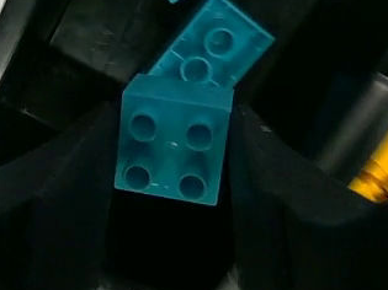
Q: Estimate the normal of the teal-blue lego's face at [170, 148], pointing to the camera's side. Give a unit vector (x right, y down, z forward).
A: x=-0.08, y=0.36, z=-0.93
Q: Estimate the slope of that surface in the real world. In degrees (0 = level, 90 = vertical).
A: 10 degrees
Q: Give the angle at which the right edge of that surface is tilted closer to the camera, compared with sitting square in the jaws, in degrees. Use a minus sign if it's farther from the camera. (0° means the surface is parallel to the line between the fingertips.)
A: 5
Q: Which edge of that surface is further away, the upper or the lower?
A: lower
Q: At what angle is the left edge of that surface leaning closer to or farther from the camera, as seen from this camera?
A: 8 degrees farther
